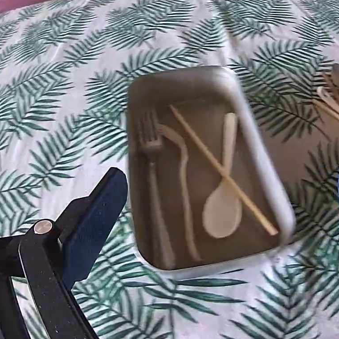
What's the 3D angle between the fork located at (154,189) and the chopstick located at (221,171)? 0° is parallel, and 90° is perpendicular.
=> 22°
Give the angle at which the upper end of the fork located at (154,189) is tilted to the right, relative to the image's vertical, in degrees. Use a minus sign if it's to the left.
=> -7
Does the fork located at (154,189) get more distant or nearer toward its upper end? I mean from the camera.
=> More distant
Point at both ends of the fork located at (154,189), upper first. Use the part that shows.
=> (147,107) and (167,270)
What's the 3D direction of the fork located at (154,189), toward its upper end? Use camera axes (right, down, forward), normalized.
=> x=-0.11, y=-0.87, z=0.48
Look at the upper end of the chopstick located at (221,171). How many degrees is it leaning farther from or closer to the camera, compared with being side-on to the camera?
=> 28° farther from the camera
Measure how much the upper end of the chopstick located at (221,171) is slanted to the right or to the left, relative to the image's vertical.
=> 40° to the left
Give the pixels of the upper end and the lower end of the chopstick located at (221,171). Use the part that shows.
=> (169,105) and (276,234)
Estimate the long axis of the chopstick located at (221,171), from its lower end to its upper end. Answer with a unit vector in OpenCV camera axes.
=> x=-0.46, y=-0.71, z=0.54
